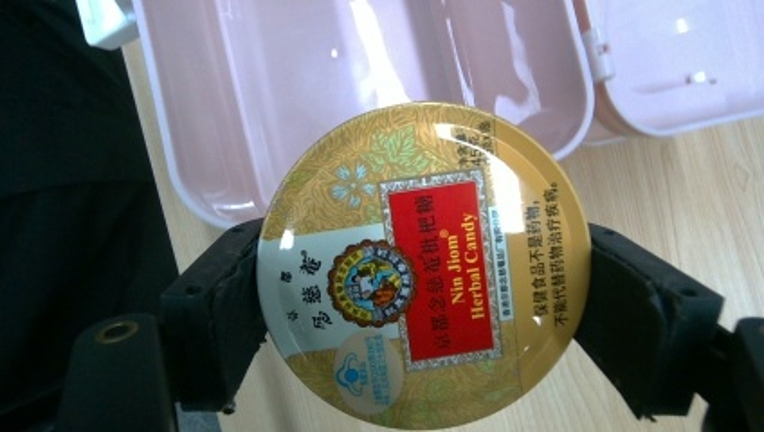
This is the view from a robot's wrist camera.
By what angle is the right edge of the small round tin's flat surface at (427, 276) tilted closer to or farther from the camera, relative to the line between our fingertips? farther by 1°
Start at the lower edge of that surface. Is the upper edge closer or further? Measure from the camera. closer
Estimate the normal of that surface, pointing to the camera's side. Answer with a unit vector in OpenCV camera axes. (0.03, 0.10, -0.99)
